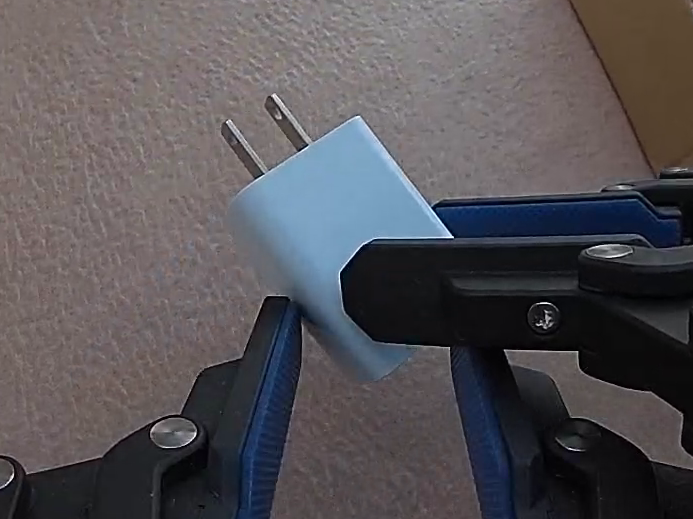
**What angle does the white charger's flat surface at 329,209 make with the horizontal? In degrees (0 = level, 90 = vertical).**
10 deg

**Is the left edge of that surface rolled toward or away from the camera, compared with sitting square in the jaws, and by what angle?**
Toward by 15 deg

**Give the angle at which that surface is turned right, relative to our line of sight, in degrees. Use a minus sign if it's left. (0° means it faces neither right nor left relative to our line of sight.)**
12

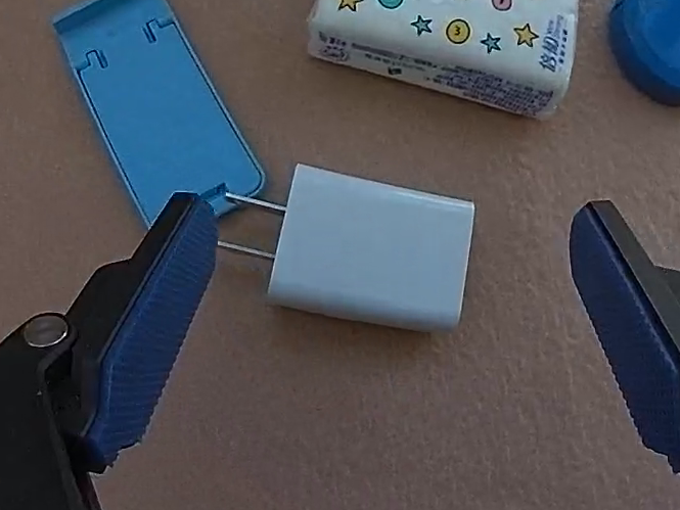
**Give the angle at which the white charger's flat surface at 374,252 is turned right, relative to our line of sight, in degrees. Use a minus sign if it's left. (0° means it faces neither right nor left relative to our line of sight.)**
9

